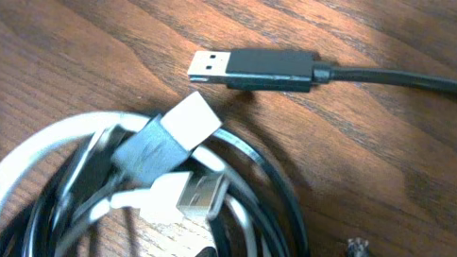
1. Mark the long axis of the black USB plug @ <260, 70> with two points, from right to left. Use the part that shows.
<330, 73> and <188, 66>
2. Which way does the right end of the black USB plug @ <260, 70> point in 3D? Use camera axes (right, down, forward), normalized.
[0.96, 0.06, -0.26]
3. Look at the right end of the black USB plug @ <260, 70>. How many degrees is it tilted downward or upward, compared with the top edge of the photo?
down by 3°
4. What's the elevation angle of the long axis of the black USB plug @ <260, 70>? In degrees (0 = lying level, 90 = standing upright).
3°
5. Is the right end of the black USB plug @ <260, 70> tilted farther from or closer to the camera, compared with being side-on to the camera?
closer
